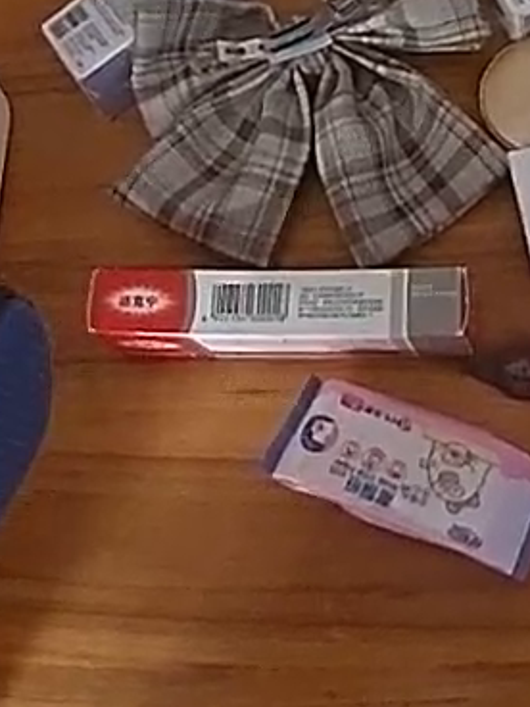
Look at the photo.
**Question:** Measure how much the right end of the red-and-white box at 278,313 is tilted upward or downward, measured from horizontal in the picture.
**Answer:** 0°

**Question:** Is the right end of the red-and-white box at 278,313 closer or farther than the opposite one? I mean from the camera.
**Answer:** closer

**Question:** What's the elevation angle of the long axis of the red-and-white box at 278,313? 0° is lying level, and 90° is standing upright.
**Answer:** 1°

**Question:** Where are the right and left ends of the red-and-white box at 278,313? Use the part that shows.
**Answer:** 468,311 and 89,309

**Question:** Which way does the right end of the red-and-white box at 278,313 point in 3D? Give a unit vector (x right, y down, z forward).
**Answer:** x=0.95, y=0.00, z=-0.30

